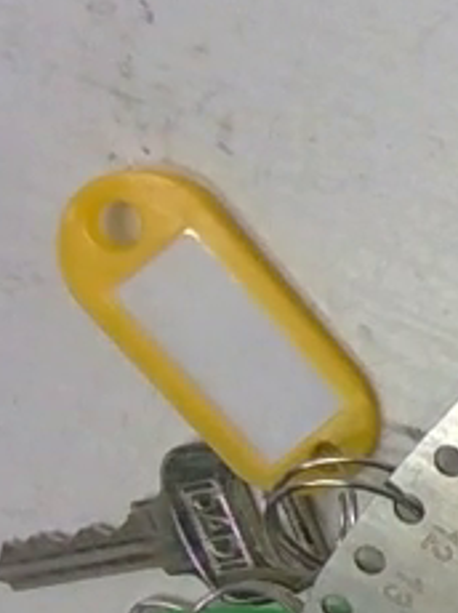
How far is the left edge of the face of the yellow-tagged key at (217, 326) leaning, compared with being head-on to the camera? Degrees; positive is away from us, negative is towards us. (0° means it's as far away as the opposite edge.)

31

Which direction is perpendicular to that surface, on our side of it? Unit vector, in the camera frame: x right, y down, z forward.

(-0.50, 0.14, -0.86)

